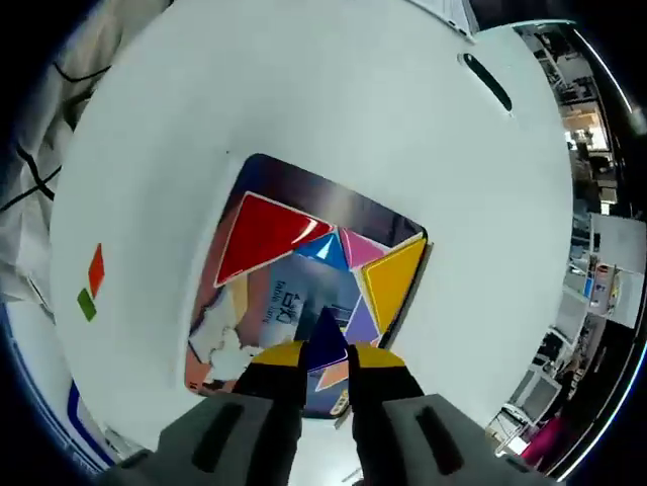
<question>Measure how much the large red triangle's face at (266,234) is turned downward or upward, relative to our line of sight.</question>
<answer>Down by 2 degrees</answer>
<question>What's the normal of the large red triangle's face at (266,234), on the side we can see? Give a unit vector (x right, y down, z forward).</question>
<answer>(0.24, 0.07, -0.97)</answer>
